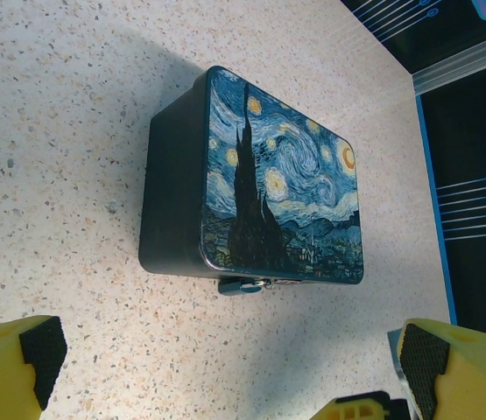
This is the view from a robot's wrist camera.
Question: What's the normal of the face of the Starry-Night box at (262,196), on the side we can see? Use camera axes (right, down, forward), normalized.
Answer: (0.69, -0.18, -0.70)

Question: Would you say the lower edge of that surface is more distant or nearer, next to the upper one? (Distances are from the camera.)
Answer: nearer

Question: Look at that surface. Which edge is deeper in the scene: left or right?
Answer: right

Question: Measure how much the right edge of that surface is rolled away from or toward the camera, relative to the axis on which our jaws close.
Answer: away by 42°

